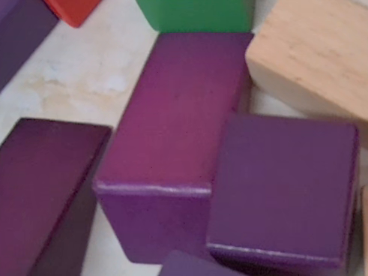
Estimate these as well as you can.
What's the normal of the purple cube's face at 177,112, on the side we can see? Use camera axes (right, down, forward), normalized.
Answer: (-0.23, -0.76, -0.61)
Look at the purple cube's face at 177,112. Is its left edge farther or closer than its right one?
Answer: farther
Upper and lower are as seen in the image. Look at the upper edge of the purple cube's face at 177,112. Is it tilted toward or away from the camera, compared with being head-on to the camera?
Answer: away
